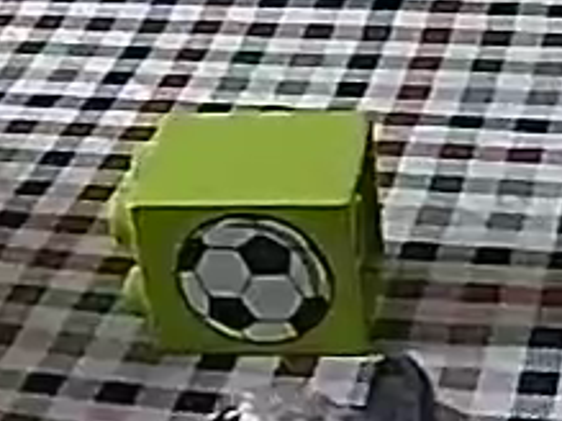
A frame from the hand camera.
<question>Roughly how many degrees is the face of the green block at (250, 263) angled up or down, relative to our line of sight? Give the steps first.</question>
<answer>Normal (right, down, forward): [-0.16, 0.51, -0.85]
Result: 33 degrees down</answer>
